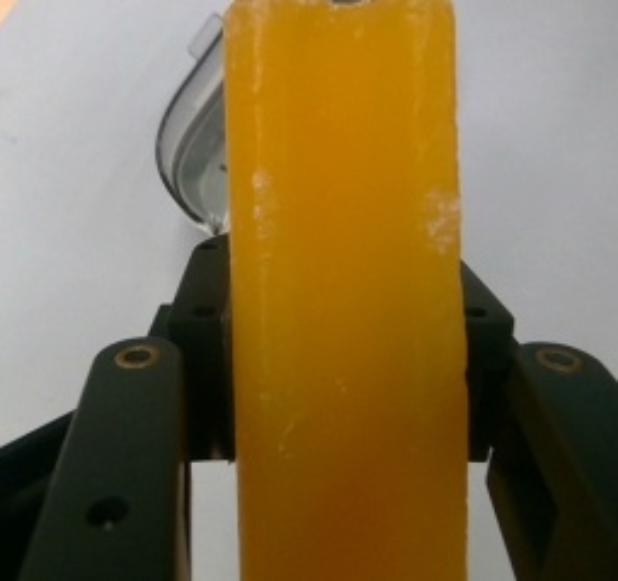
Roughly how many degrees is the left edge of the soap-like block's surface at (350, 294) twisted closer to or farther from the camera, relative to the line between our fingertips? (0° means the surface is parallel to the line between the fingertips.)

closer by 3°

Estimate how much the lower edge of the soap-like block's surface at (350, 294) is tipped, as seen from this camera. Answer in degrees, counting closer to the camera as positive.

1

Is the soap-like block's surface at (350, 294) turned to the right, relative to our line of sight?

yes

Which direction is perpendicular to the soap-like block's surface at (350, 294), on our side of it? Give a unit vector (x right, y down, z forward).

[0.10, -0.02, -1.00]

